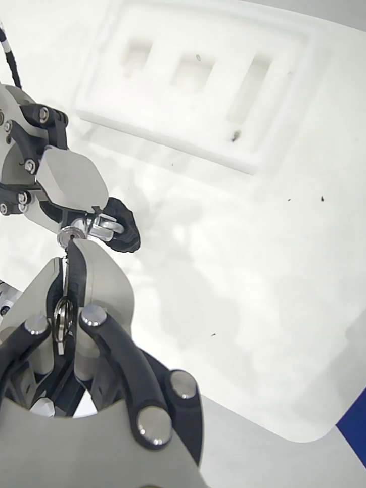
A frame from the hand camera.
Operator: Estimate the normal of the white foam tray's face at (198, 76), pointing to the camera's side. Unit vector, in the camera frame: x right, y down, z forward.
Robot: (0.06, 0.05, -1.00)
